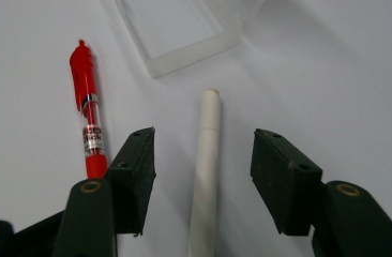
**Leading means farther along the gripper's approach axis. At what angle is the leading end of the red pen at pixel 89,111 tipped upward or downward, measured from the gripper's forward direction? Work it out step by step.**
Ends: upper 78,40; lower 99,177
Axis, lower to upper (right, down, forward): (-0.31, -0.87, 0.37)
Fingers: (-0.07, -0.31, 0.95)
Result: up by 48°

